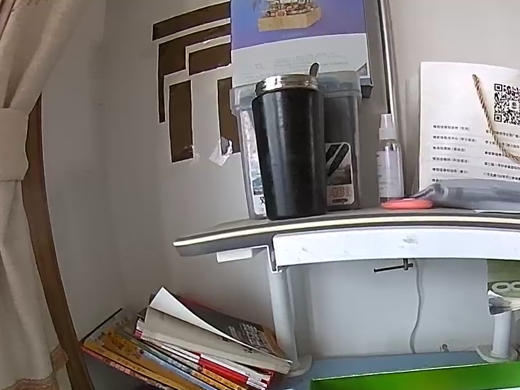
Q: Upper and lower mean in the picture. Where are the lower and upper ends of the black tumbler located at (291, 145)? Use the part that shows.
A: (297, 217) and (286, 74)
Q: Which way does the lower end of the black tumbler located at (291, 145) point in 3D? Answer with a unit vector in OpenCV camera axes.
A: (0.12, 0.99, 0.02)
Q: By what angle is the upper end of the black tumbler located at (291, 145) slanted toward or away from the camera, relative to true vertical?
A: toward the camera by 2°
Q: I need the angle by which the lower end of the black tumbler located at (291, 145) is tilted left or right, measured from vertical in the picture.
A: right by 4°
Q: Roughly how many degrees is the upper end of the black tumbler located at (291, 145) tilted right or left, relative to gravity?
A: right by 1°
